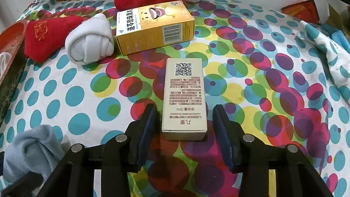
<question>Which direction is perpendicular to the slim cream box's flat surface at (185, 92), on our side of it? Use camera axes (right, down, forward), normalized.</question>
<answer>[-0.06, -0.45, -0.89]</answer>
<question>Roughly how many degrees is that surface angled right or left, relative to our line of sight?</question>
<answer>0°</answer>
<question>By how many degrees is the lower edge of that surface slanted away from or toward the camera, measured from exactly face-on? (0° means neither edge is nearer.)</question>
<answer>29° toward</answer>
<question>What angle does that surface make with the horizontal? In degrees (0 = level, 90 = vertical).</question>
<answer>1°</answer>
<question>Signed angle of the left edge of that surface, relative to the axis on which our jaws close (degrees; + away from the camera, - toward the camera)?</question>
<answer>1</answer>
